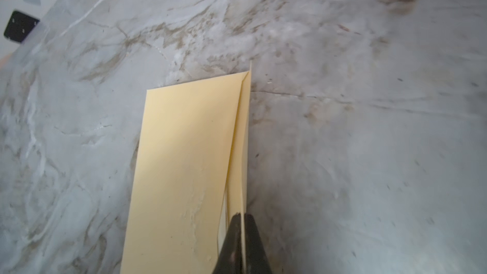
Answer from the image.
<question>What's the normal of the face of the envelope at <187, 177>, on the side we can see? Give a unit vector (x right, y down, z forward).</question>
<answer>(-0.33, -0.15, -0.93)</answer>
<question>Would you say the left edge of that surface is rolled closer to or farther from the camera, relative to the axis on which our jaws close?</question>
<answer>farther</answer>
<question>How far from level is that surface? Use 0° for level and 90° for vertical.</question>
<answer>0 deg</answer>
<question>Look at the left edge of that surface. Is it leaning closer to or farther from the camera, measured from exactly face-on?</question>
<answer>farther</answer>
